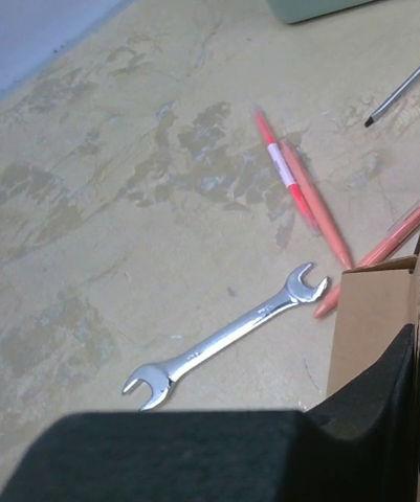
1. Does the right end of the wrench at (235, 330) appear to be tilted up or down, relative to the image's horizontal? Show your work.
Ends: right (324, 274); left (127, 399)
Result: Up.
